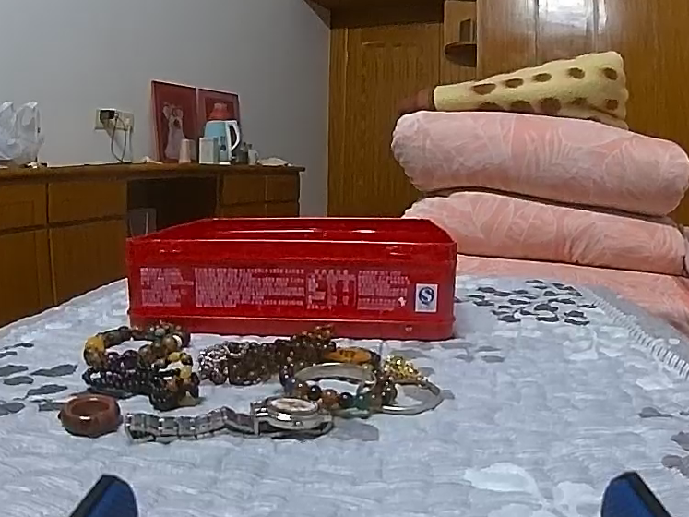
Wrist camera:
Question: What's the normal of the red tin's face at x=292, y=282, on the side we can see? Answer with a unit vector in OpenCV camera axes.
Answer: [-0.05, 0.13, -0.99]

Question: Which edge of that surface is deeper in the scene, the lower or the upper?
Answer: The lower edge

